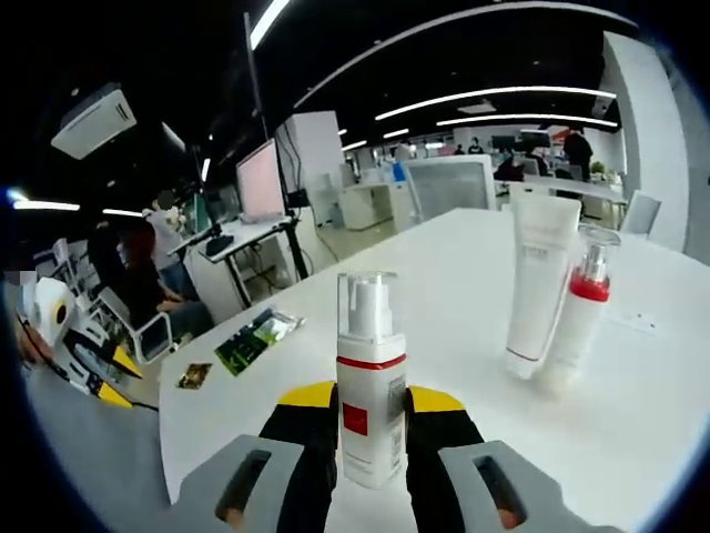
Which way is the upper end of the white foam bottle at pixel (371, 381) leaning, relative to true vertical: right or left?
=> Right.
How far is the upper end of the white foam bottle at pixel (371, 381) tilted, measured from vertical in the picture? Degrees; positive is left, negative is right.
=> 2
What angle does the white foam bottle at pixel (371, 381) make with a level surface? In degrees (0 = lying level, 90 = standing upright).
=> 60°.
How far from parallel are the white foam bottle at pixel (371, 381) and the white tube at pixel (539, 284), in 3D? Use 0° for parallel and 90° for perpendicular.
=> 26°.
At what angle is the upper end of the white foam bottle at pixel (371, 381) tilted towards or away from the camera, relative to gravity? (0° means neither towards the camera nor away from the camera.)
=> Away by 27°.
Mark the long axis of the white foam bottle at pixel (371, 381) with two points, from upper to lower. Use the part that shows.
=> (366, 272) and (375, 488)
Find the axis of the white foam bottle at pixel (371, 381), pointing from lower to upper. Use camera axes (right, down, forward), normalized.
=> x=-0.03, y=-0.99, z=0.11
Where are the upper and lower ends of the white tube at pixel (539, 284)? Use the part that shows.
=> (543, 189) and (518, 376)
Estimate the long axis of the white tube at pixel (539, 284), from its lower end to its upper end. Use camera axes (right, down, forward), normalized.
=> x=-0.18, y=-0.93, z=-0.31
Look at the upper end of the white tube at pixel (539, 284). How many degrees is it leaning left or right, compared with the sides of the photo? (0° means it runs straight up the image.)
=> Right by 8°.
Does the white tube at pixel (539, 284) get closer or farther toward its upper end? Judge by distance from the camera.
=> Closer.
